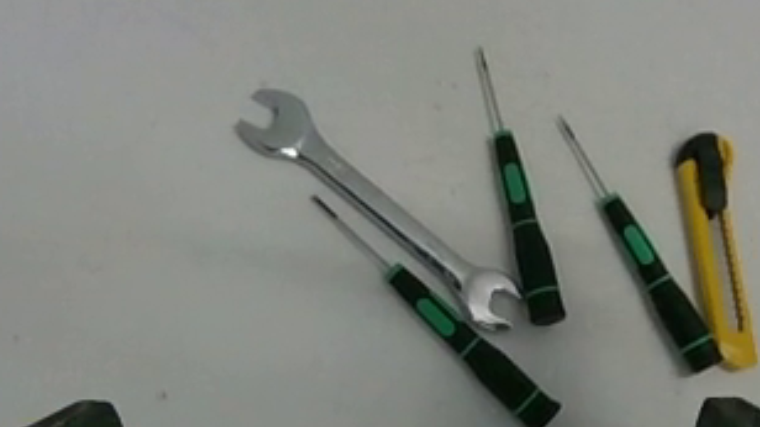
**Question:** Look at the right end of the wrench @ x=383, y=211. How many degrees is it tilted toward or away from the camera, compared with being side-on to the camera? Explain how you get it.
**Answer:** Ends: right x=513, y=319; left x=249, y=98
Axis, left to right (right, down, forward): x=0.77, y=0.64, z=-0.07
Result: toward by 4°

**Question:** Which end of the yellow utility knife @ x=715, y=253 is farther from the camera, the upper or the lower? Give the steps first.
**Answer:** Ends: upper x=691, y=136; lower x=738, y=370
Axis, lower to upper (right, down, forward): x=-0.12, y=-0.94, z=0.32
Result: upper

